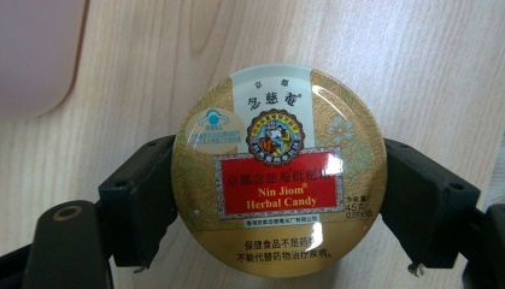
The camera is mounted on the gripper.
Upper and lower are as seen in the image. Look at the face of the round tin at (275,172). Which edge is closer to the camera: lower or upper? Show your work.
Normal (right, down, forward): [-0.04, 0.10, -0.99]
Result: the upper edge
